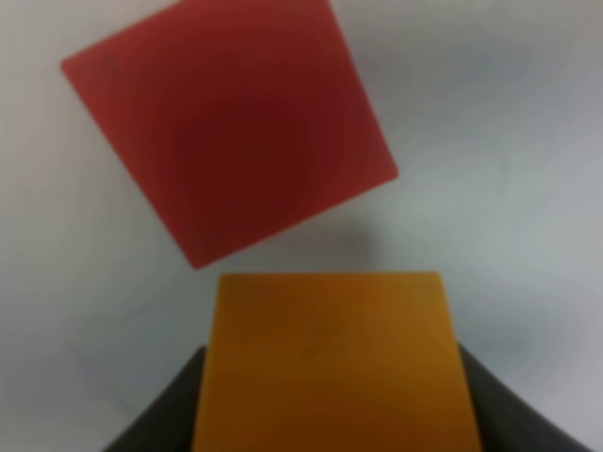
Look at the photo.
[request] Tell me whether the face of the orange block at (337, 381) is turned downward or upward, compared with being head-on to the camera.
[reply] up
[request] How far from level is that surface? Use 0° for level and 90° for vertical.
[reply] 53 degrees
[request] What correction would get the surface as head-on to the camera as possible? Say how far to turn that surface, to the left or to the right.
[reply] turn it left by 5 degrees
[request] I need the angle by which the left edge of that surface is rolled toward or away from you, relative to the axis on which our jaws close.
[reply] toward by 2 degrees
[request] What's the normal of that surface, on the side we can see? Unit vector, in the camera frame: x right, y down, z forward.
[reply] [0.03, -0.47, -0.88]
